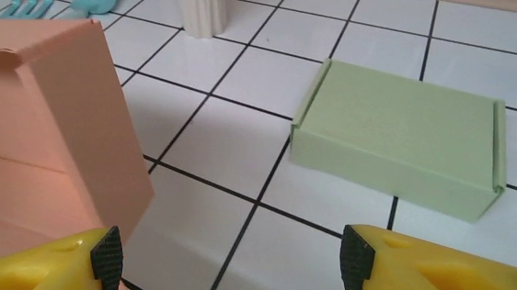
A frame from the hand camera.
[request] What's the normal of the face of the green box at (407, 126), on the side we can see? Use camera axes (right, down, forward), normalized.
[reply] x=0.00, y=-0.64, z=-0.77
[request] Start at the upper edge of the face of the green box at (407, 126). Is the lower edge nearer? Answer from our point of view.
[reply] yep
